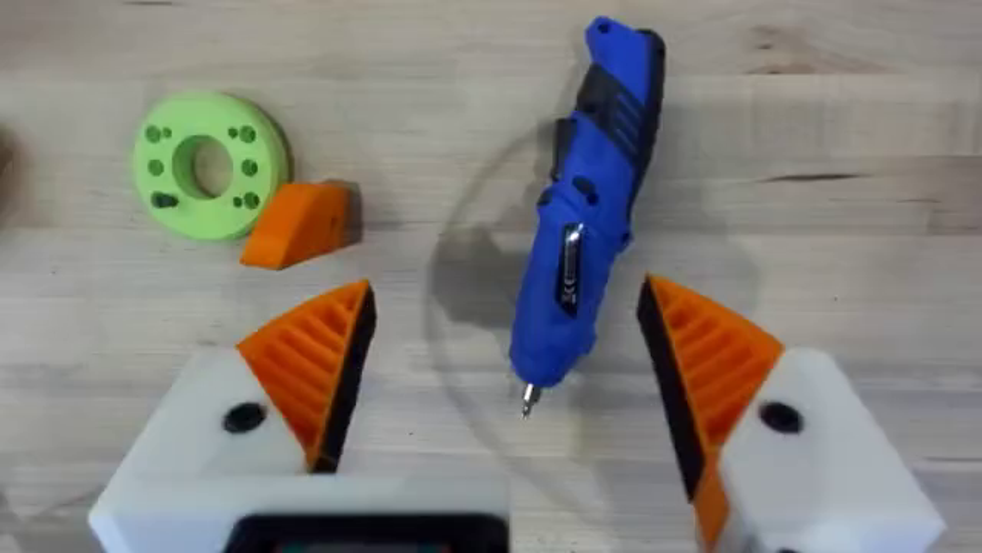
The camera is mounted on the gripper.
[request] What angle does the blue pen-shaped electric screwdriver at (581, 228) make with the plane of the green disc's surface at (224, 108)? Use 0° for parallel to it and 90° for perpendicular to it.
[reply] 3 degrees.
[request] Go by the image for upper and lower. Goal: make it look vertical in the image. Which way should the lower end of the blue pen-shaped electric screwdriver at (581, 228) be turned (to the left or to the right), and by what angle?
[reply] Turn it 17 degrees to the right.
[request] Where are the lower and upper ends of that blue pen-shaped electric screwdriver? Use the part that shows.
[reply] (524, 415) and (642, 25)
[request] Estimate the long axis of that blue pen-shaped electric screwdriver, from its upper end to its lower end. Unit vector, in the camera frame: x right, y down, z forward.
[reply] x=-0.27, y=0.95, z=0.13
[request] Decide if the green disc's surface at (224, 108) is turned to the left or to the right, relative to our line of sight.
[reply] To the left.
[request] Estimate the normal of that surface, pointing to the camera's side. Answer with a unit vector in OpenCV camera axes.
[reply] x=-0.08, y=0.17, z=-0.98
